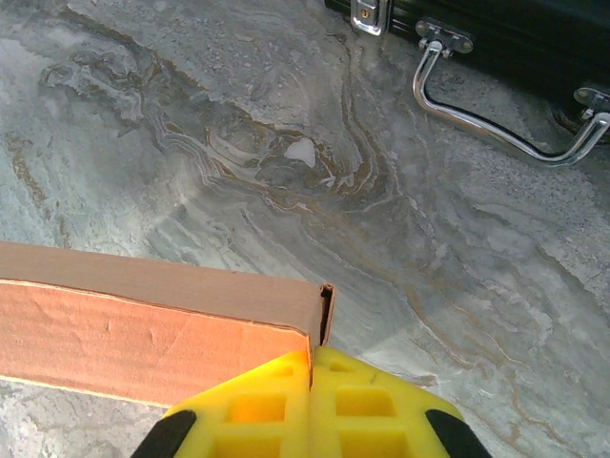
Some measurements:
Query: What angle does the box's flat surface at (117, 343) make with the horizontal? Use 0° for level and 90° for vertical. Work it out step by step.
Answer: Normal (right, down, forward): [-0.08, 0.32, -0.94]
Up: [-0.15, -0.27, -0.95]
Result: 35 degrees
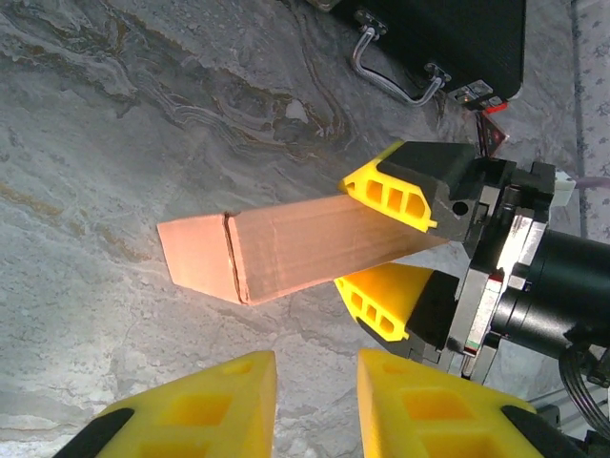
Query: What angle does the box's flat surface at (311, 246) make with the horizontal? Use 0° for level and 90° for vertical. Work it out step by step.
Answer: Normal (right, down, forward): [0.53, 0.00, -0.85]
Up: [0.57, -0.07, -0.82]
Result: 5 degrees
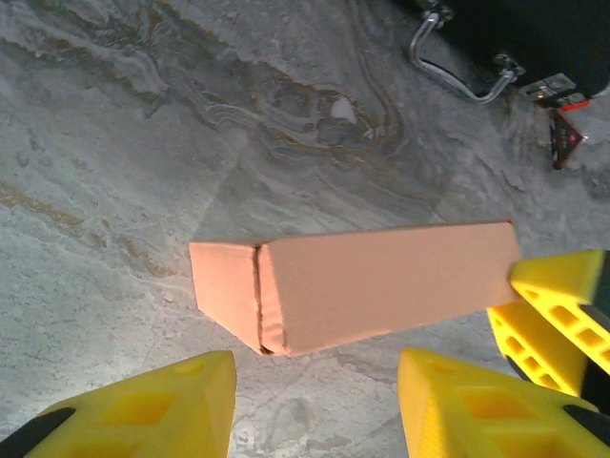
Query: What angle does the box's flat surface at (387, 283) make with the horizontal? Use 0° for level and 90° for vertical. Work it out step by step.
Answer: Normal (right, down, forward): [0.49, -0.13, -0.86]
Up: [0.47, -0.02, -0.88]
Result: 7 degrees
